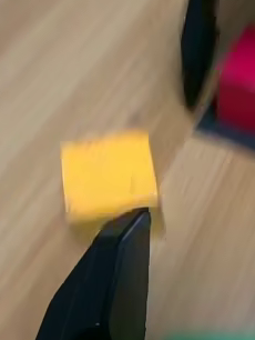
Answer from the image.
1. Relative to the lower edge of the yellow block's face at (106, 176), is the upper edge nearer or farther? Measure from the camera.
Farther
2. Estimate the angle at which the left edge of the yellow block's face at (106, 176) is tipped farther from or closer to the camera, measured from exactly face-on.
Farther by 11 degrees
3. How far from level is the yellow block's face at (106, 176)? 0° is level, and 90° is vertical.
3 degrees
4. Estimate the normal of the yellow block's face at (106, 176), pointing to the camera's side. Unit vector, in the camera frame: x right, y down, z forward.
[-0.12, -0.50, -0.86]
